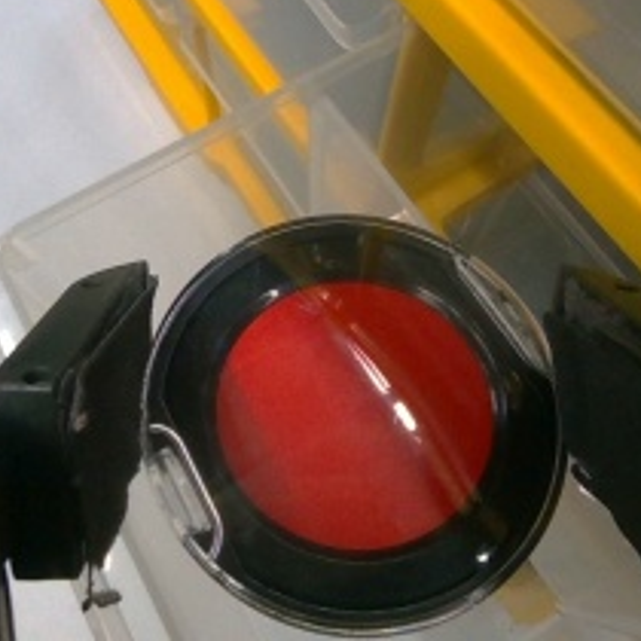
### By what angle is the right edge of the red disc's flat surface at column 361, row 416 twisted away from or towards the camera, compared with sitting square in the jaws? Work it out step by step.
Normal (right, down, forward): (0.03, -0.42, -0.91)
Line between the fingertips: (1.00, 0.00, 0.06)
Result: Towards by 2°.

